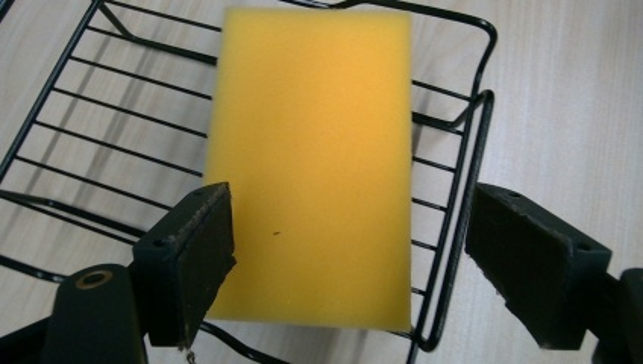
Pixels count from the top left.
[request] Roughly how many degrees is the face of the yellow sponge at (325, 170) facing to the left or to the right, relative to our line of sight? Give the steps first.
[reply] Normal (right, down, forward): x=-0.05, y=-0.16, z=-0.99
Result: 2° to the left
